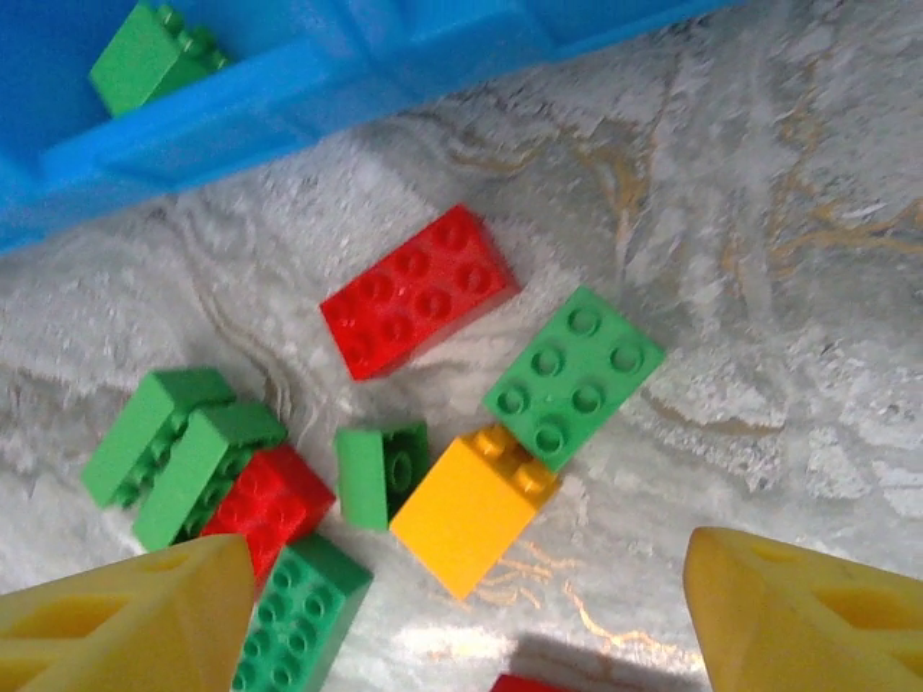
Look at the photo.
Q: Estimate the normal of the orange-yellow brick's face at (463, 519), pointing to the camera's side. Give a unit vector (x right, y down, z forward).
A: [-0.39, 0.00, -0.92]
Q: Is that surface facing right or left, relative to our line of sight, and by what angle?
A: 23 deg left
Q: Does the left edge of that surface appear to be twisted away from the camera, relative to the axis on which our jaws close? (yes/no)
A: Yes
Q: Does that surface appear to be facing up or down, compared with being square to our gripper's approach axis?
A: Up
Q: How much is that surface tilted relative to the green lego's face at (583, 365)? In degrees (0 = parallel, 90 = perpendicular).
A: 1 deg
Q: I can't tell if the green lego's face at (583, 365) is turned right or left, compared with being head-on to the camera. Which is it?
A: Left
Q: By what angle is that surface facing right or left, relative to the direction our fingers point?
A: 25 deg left
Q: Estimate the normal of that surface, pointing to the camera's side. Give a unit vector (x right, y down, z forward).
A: [-0.40, 0.01, -0.92]
